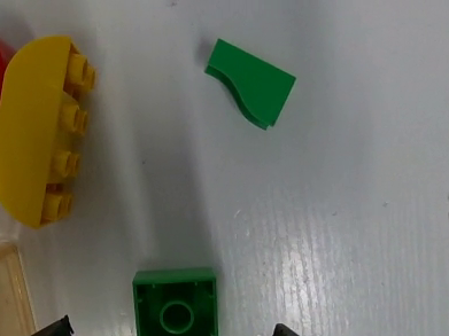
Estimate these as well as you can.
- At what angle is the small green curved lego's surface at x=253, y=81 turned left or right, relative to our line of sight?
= 5° right
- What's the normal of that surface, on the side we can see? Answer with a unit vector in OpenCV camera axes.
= [0.03, 0.05, -1.00]
